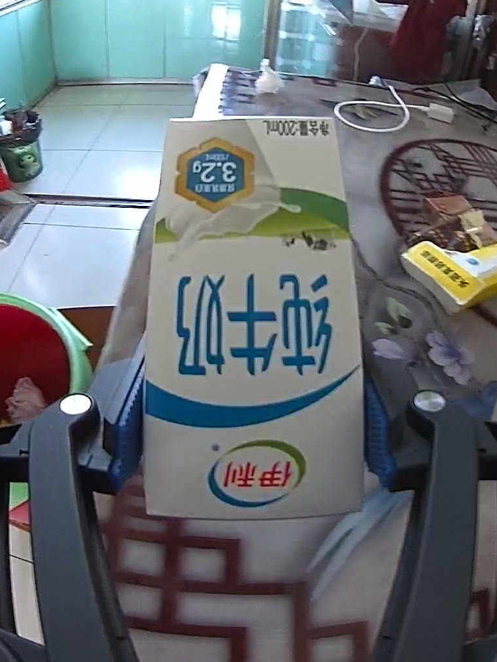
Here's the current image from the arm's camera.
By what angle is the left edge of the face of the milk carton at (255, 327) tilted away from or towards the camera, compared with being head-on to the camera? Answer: 1 deg towards the camera
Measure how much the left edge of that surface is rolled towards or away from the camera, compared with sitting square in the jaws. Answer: 0 deg
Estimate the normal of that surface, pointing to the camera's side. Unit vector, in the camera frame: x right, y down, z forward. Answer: [-0.01, -0.13, -0.99]
